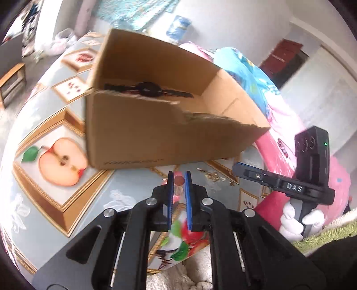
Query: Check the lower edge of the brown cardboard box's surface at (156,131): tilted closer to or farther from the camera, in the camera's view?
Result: Farther from the camera
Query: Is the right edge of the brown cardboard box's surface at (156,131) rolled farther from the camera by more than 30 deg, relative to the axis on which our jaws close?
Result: No
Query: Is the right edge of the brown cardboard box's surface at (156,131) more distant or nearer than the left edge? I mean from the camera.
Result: More distant
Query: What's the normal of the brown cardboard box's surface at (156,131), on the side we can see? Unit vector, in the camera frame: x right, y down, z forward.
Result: [0.32, 0.84, -0.44]
